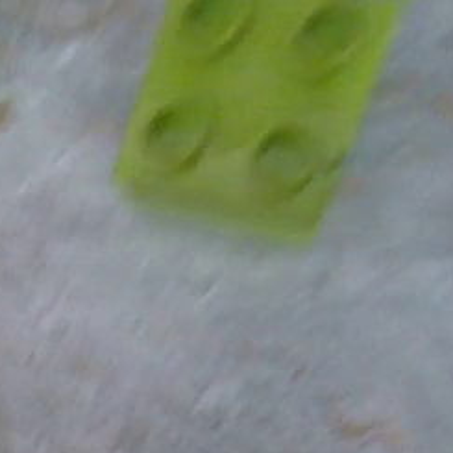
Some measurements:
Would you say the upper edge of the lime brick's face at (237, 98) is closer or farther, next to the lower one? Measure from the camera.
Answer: Farther.
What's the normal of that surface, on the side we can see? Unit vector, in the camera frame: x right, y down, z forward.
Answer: x=-0.04, y=-0.20, z=-0.98
